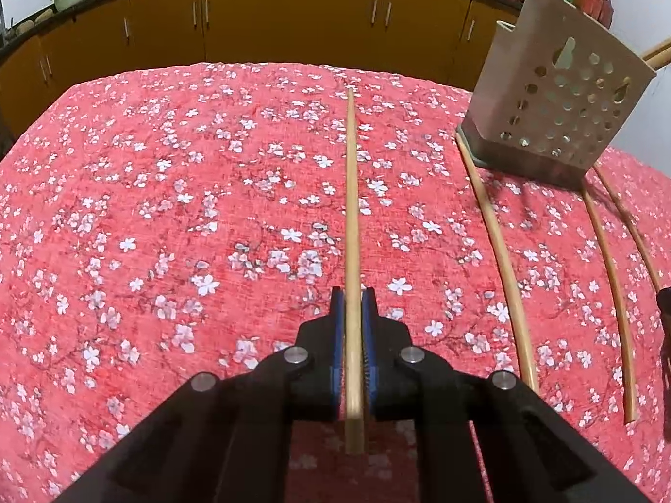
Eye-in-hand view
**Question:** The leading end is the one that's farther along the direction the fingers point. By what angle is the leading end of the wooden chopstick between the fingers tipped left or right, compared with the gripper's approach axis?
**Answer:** 0°

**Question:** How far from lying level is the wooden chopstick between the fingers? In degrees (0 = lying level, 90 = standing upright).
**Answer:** 5°

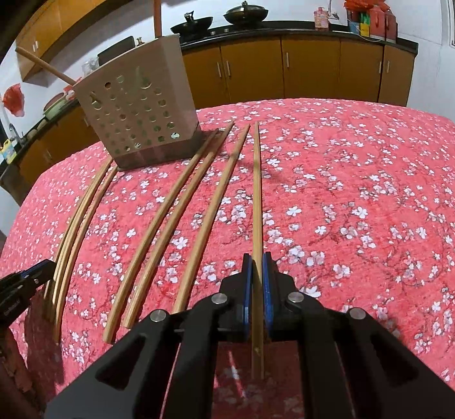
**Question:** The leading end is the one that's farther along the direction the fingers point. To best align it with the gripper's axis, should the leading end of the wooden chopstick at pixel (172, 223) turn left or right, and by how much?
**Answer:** turn it 16° left

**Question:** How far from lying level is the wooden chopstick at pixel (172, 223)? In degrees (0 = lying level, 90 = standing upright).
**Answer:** 0°

